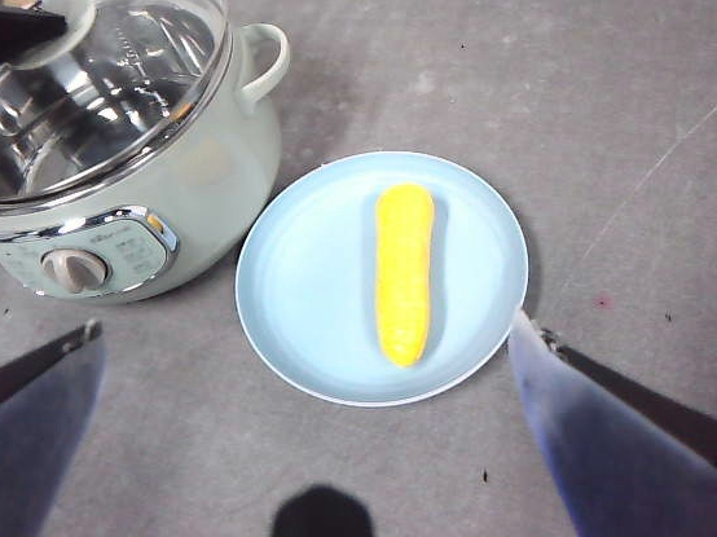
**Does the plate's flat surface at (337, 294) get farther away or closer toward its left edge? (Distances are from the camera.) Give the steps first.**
Normal (right, down, forward): x=-0.16, y=-0.51, z=-0.85
Result: farther away

